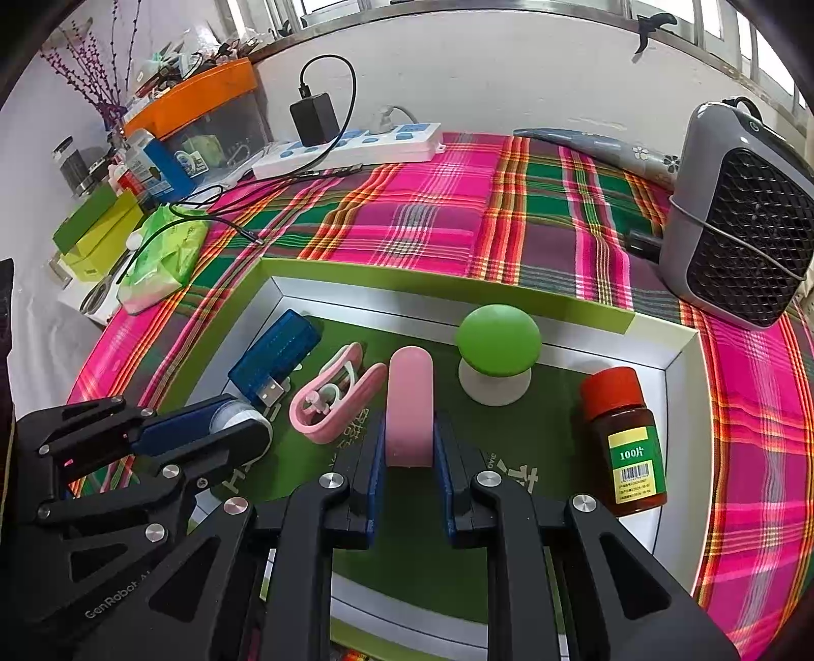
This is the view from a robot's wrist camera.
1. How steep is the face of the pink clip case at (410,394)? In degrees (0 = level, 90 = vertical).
3 degrees
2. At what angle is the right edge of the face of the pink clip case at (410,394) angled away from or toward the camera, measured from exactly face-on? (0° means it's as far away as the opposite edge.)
7 degrees toward
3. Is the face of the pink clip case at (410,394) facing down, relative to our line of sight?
nope
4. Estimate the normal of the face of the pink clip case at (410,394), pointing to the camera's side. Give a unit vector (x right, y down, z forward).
x=-0.13, y=-0.58, z=-0.81
